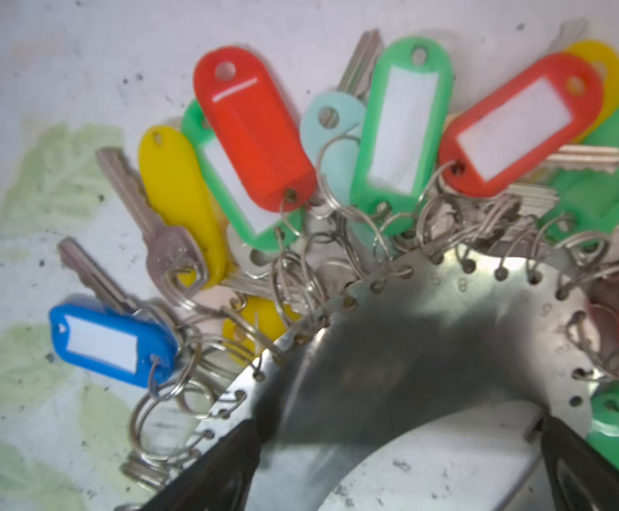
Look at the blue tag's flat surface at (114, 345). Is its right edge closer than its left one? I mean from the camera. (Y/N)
Y

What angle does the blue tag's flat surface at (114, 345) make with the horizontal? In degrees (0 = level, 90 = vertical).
2 deg

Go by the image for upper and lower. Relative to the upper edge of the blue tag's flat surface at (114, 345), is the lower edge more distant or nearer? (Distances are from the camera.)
more distant

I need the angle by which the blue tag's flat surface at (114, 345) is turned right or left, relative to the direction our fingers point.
5 deg left

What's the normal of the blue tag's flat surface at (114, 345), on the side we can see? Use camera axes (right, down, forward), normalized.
(-0.37, 0.11, -0.92)

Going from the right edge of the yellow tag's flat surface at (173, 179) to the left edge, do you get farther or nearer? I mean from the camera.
farther

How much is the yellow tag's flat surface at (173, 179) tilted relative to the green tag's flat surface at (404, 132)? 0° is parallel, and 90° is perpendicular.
5 deg

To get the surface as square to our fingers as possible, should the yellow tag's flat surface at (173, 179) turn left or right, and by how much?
turn it 4 deg right

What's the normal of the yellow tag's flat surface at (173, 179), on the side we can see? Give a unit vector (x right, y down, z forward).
(-0.35, 0.12, -0.93)

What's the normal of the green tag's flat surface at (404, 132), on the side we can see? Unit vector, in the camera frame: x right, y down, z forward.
(-0.36, 0.03, -0.93)

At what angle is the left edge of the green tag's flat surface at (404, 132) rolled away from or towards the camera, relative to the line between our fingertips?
4 deg away

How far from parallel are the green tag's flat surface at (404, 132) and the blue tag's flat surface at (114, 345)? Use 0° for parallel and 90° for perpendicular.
4 deg

